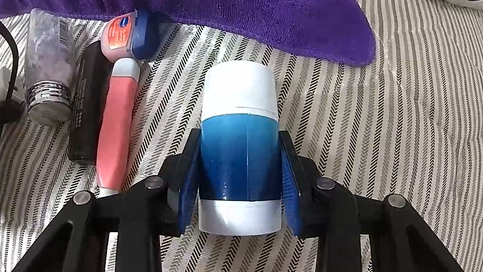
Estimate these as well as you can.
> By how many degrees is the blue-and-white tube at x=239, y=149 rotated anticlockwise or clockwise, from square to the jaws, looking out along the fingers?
anticlockwise by 3°
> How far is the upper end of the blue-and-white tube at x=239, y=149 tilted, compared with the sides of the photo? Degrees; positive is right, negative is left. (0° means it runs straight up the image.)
-2
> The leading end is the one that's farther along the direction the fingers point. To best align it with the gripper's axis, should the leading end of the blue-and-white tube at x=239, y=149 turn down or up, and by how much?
turn it down by 51°
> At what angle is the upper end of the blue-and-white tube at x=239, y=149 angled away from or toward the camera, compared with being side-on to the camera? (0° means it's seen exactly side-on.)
away by 8°
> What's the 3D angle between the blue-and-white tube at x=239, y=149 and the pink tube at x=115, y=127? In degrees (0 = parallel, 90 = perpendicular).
3°
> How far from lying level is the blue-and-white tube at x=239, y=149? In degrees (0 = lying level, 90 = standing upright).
3°
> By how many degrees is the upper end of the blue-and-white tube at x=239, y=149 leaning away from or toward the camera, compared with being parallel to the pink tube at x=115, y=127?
toward by 3°
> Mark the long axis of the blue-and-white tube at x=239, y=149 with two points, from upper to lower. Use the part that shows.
x=236, y=61 and x=243, y=235
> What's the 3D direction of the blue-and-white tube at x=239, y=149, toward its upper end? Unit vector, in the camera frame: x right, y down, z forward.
x=-0.04, y=-0.98, z=0.17
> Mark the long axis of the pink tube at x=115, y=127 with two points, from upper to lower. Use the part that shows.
x=128, y=58 and x=109, y=198
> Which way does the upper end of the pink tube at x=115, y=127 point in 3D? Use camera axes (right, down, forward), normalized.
x=-0.02, y=-0.98, z=0.22
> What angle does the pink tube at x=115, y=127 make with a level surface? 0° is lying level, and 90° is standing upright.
0°
